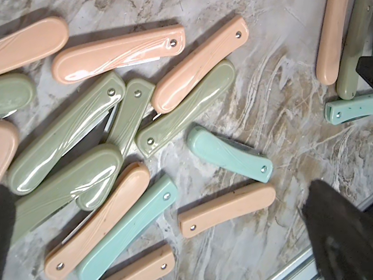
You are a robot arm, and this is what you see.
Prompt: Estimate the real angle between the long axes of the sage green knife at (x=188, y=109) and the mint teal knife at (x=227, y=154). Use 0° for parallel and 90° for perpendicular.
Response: 65°

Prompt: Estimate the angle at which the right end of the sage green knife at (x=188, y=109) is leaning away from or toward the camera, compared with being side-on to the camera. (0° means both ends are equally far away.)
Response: Away by 5°

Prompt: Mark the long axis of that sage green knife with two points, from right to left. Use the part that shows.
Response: (x=234, y=67) and (x=140, y=152)

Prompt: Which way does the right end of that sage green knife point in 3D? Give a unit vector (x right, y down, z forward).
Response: (0.77, -0.63, 0.03)

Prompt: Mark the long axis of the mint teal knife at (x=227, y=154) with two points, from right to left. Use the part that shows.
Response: (x=271, y=174) and (x=188, y=136)

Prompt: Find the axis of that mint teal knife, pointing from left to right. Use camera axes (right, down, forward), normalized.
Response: (0.76, 0.29, 0.58)

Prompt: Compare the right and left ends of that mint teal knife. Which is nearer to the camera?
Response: Left

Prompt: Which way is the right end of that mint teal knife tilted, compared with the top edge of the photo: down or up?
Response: Down

